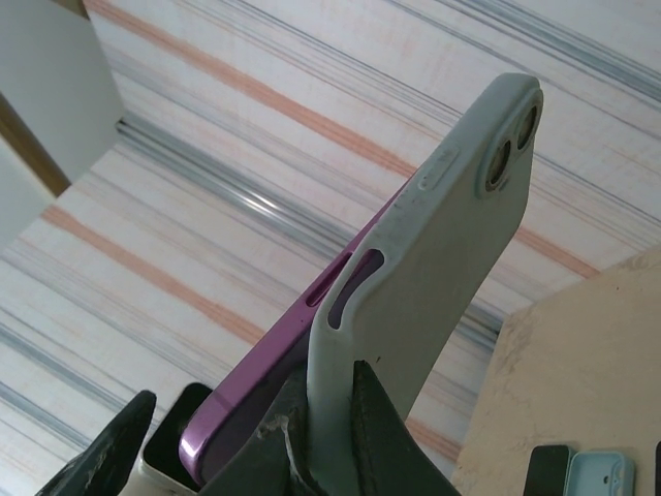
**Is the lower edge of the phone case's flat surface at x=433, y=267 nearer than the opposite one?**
Nope.

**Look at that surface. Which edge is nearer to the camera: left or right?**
Left.

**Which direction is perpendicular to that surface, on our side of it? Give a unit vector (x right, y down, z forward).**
(0.73, 0.34, -0.59)

